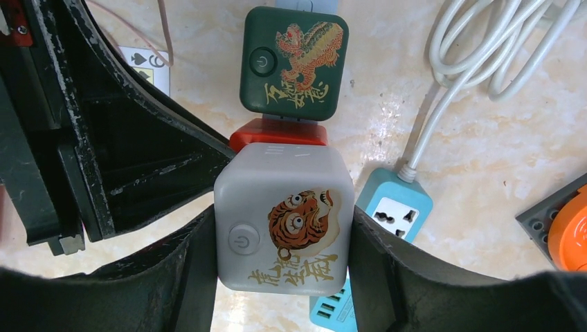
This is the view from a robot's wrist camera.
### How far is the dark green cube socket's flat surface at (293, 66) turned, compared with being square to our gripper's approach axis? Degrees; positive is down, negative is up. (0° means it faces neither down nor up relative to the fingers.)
-32

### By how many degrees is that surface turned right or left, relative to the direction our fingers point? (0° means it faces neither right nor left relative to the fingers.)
left by 5°

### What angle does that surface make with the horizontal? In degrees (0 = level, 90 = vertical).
0°

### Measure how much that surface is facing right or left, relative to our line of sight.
left by 4°

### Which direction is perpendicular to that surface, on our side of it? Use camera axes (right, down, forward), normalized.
[-0.07, 0.29, -0.95]

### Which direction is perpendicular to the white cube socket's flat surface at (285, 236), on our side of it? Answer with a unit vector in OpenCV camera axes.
[0.01, 0.23, -0.97]

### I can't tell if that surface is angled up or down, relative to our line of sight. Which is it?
down

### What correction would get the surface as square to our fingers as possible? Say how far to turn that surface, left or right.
0°

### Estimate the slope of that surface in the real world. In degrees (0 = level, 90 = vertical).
6°

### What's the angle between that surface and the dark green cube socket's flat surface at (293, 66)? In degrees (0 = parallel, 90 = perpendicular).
6°

